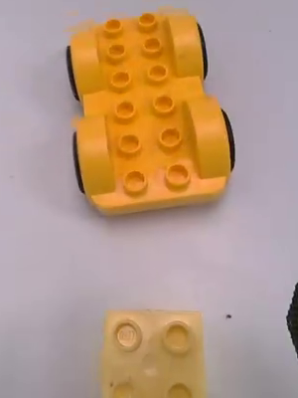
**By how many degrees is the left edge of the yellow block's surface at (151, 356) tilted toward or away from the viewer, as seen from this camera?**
away from the viewer by 1°

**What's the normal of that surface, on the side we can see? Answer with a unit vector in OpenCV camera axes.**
[-0.02, -0.40, -0.92]

